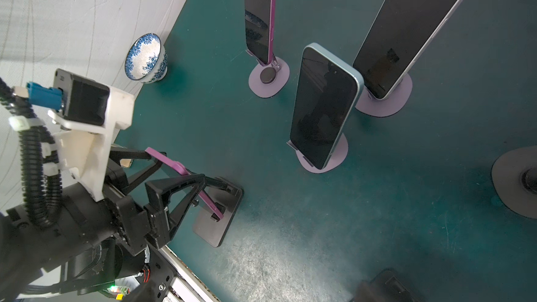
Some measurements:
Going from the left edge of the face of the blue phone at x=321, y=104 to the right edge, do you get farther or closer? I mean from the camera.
Closer.
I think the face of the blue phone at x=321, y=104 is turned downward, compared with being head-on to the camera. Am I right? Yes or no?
Yes.
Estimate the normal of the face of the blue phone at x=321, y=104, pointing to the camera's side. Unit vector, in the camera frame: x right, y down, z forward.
[-0.77, 0.52, -0.38]
